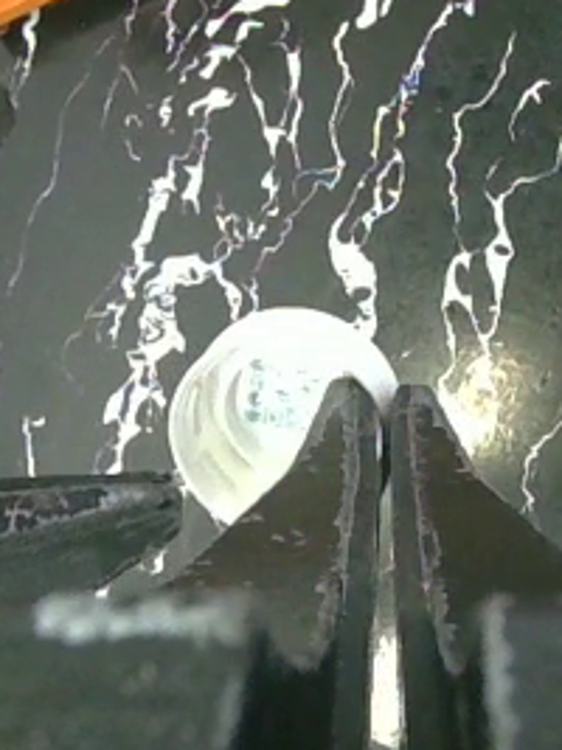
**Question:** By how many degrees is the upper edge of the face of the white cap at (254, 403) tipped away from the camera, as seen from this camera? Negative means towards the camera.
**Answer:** -12

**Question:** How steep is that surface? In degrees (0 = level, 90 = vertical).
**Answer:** 18°

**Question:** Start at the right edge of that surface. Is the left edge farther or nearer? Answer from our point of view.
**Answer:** Farther

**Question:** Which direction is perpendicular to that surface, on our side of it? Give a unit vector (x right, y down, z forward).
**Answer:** x=-0.21, y=0.19, z=-0.96

